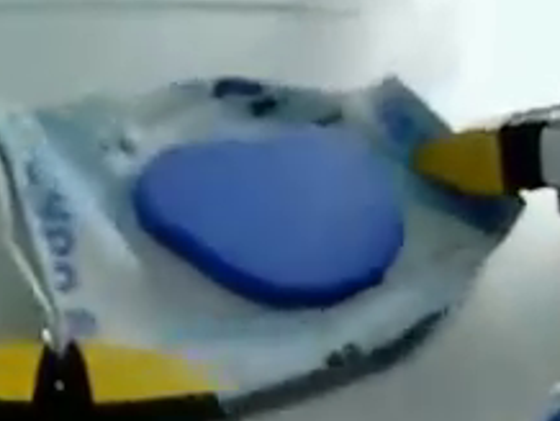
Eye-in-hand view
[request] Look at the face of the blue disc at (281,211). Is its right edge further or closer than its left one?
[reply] Further.
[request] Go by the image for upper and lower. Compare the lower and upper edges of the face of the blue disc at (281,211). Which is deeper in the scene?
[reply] Upper.
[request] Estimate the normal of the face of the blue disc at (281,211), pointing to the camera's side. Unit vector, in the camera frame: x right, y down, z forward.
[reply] [0.37, -0.68, -0.63]
